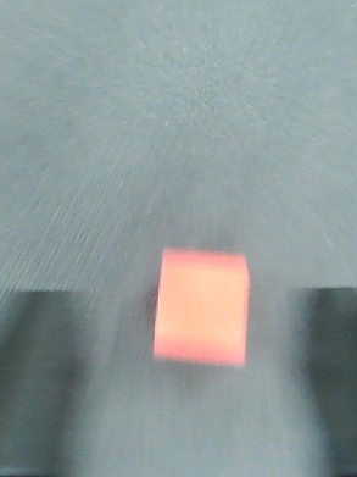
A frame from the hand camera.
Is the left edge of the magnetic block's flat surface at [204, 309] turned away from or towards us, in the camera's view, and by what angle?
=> towards by 2°
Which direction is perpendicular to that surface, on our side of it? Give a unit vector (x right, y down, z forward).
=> x=0.00, y=-0.25, z=-0.97
